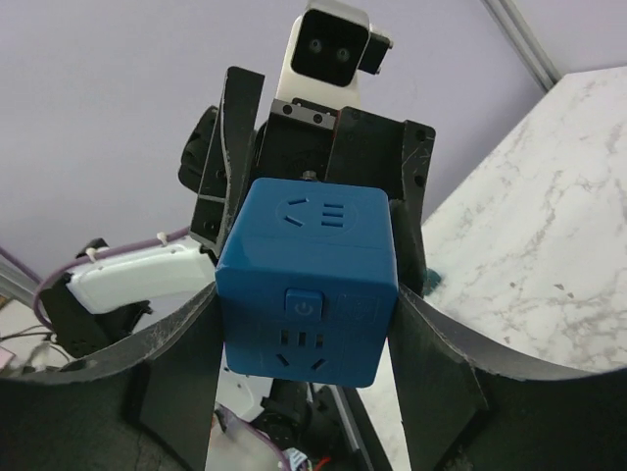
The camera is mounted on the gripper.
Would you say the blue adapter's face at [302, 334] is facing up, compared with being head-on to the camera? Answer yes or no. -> no
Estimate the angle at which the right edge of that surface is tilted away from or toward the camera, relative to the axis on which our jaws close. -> 6 deg toward the camera
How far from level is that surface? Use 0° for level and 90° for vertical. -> 88 deg
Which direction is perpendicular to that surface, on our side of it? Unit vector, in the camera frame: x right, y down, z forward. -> x=-0.10, y=0.51, z=-0.85
